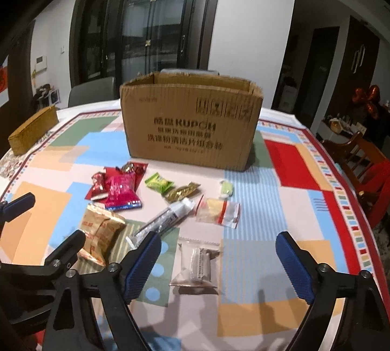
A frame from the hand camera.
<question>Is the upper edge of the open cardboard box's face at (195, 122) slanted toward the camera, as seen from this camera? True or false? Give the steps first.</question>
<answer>Normal (right, down, forward): (-0.20, 0.67, -0.71)
Result: true</answer>
